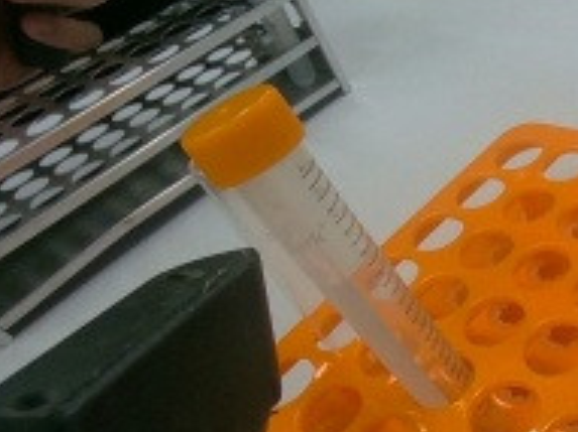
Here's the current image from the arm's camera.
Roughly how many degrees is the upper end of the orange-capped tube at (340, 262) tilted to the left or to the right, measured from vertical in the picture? 39 degrees to the left.
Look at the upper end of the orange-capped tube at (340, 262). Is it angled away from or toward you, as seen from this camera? Toward me.
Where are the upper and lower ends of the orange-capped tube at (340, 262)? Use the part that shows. (214, 108) and (454, 400)
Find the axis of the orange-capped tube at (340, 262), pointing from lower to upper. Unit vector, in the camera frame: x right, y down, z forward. (-0.58, -0.74, -0.35)
